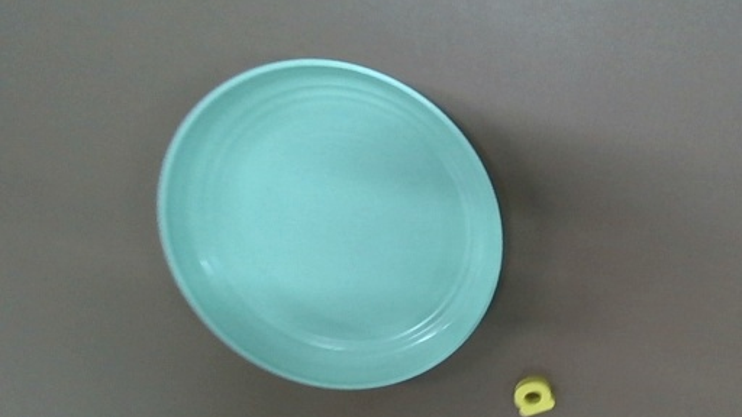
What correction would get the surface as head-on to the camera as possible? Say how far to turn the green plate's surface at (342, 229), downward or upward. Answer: Turn it upward by 17 deg.
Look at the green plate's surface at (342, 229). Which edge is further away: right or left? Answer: The left edge.
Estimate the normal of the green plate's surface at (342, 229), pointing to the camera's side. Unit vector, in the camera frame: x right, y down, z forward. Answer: [-0.20, 0.25, -0.95]
